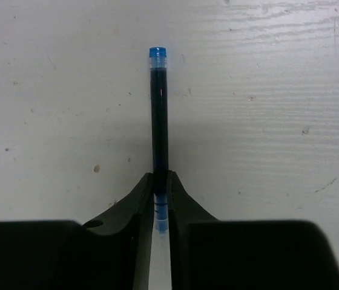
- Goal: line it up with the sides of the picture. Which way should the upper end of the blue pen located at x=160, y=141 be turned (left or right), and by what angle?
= turn it right by 1 degree
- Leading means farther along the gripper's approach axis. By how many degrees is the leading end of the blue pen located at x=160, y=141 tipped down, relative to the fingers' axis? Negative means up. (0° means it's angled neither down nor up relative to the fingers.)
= -50
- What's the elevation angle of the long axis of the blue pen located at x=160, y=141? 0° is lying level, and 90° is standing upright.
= 3 degrees
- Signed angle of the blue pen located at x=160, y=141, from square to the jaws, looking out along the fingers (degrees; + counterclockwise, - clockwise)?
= 0
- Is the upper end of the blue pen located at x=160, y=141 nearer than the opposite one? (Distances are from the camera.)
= yes
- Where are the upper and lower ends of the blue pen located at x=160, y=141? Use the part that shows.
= x=157, y=47 and x=162, y=233
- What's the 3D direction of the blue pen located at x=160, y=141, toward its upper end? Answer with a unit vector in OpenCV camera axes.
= (-0.02, -0.99, -0.17)
